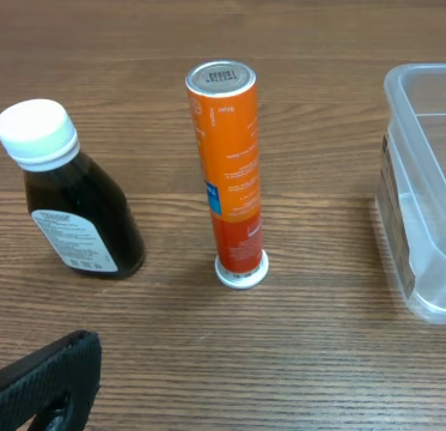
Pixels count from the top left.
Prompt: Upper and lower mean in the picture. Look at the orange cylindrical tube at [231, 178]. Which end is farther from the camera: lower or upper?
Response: Lower

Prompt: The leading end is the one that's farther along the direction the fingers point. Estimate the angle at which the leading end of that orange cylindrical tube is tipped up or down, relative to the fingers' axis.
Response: 67° down

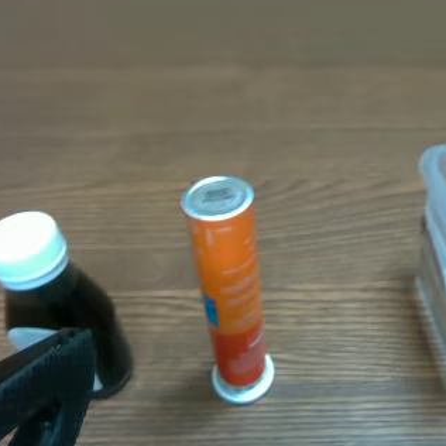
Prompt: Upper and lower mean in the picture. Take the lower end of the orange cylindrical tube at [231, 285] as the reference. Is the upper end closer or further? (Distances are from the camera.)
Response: Closer

